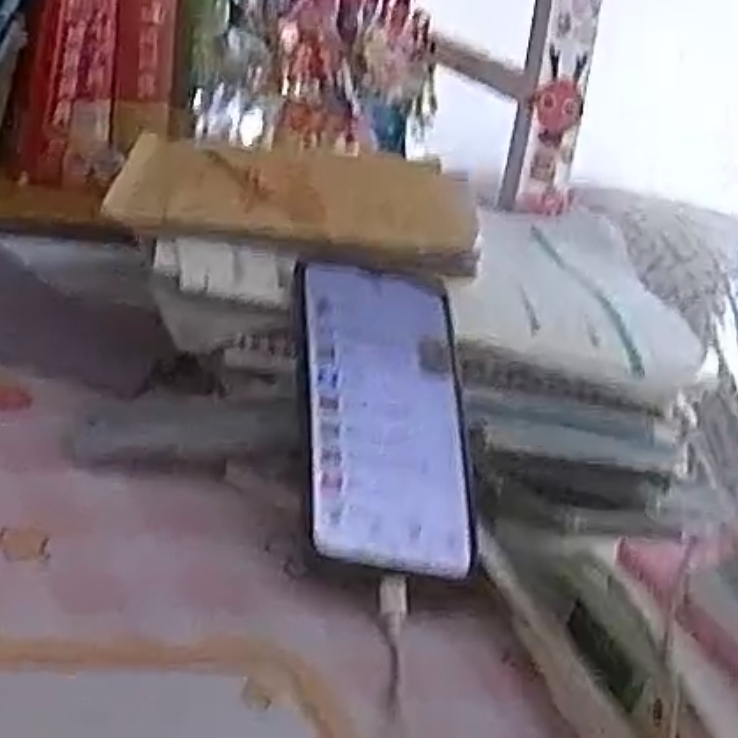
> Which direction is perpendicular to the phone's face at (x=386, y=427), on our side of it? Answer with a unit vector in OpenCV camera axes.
[0.30, -0.62, -0.72]
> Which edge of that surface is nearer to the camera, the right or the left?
left
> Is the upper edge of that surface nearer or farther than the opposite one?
farther
